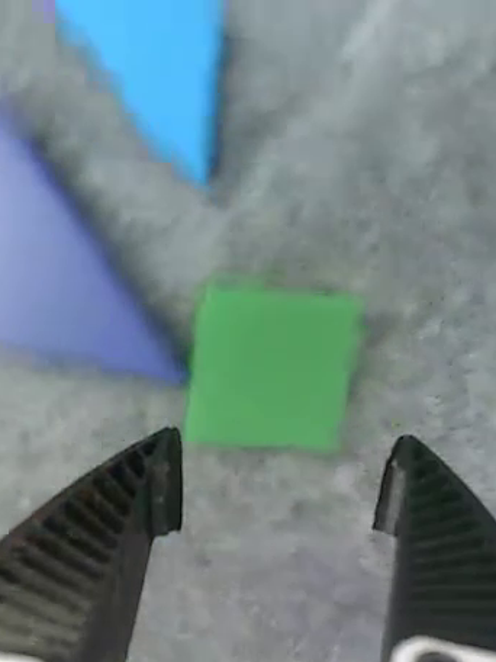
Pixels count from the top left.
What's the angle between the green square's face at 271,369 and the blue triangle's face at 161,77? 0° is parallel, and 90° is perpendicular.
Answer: 1°
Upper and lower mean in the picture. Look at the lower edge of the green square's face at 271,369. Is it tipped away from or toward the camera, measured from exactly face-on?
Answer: Away from the camera
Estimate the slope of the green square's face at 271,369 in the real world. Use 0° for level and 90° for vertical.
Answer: 1°
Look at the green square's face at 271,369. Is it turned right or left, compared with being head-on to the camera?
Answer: Right
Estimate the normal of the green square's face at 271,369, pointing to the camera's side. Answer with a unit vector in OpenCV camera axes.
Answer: [0.13, 0.26, -0.96]
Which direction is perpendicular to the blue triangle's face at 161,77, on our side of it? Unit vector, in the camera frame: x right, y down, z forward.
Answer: [0.11, 0.25, -0.96]
